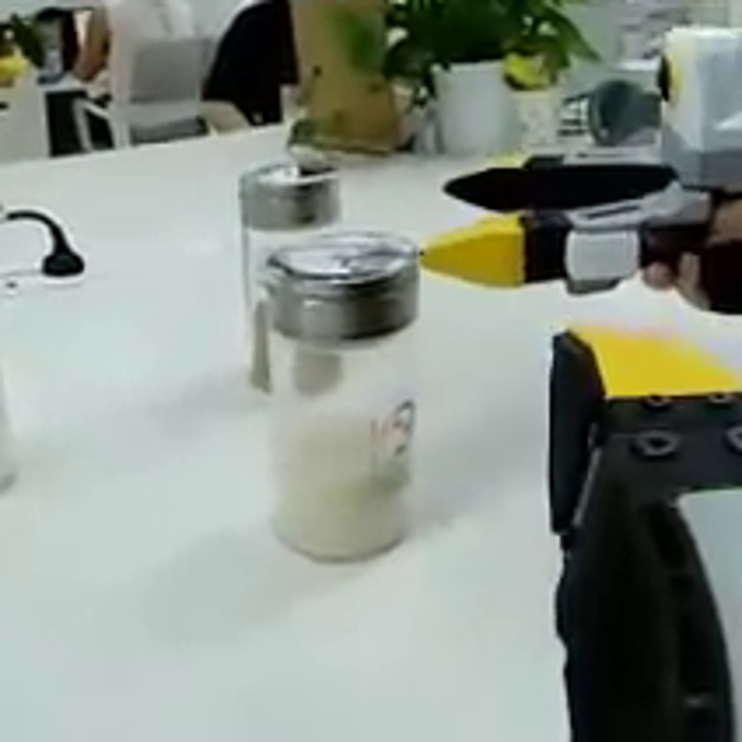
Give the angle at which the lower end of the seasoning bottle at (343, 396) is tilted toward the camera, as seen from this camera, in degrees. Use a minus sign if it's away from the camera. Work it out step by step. Ends: lower (339, 557); upper (340, 233)
Axis, upper to lower (right, down, forward): x=0.01, y=0.90, z=0.45
Result: -30
